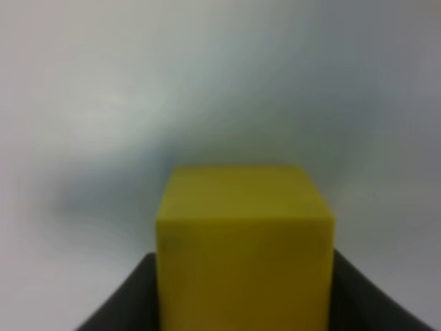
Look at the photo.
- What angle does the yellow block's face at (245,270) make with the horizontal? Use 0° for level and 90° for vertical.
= 5 deg
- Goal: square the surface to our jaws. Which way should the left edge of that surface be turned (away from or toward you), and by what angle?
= Turn it away from me by 1 deg
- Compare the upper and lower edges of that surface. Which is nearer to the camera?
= The upper edge
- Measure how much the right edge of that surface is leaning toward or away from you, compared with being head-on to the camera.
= Away from me by 5 deg
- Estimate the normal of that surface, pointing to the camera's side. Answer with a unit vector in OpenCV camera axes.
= [0.03, 0.18, -0.98]
